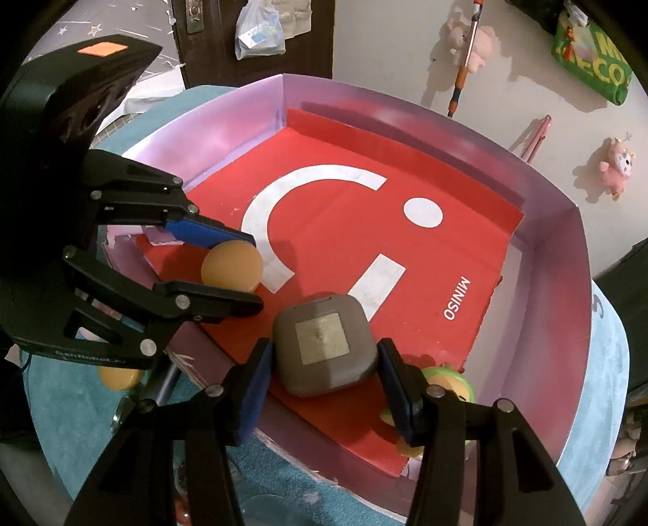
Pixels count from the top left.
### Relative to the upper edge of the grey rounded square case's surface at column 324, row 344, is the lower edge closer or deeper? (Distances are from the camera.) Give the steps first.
Normal (right, down, forward): (-0.12, -0.64, -0.76)
Result: closer

